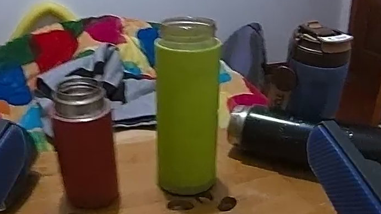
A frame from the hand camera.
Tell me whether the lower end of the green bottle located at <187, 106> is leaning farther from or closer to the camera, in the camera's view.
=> farther
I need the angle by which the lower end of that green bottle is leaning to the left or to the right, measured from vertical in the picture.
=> 0°
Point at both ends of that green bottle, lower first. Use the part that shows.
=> <186, 194> and <186, 17>
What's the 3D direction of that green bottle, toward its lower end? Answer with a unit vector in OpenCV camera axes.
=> x=0.00, y=0.91, z=0.42
